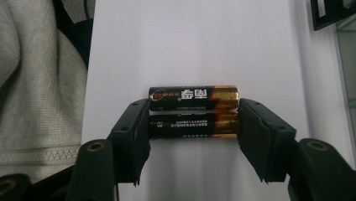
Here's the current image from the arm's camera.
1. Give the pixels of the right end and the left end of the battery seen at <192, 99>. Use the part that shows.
<238, 97> and <149, 100>
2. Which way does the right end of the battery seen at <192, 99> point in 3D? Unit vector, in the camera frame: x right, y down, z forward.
[1.00, -0.03, 0.00]
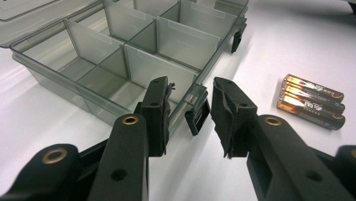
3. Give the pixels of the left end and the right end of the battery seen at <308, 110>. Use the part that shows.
<278, 99> and <343, 125>
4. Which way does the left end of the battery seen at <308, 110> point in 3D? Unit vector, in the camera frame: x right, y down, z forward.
[-0.86, -0.41, 0.29]
